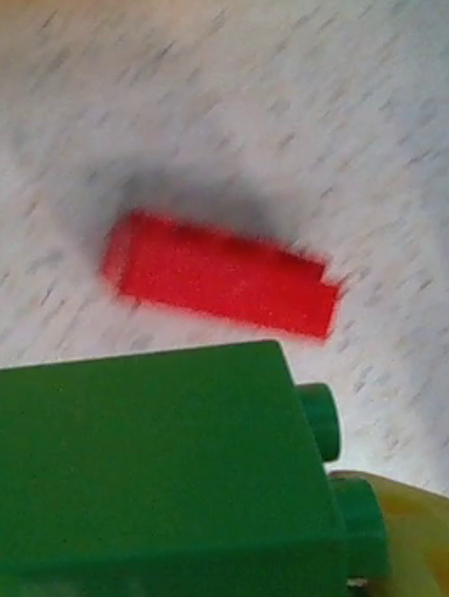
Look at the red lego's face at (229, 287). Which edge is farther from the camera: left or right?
Right
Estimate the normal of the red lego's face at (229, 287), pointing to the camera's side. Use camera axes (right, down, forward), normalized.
x=0.33, y=0.16, z=-0.93
